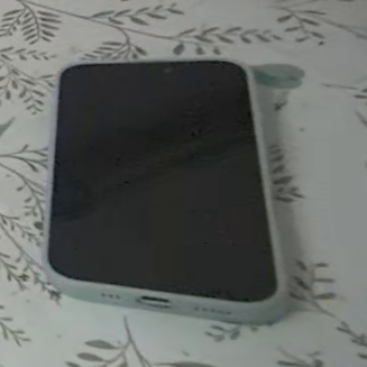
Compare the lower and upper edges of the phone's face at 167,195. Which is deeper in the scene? upper
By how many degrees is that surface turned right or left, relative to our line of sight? 4 degrees left
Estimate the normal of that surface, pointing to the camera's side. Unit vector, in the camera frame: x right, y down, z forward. x=-0.05, y=-0.72, z=-0.69
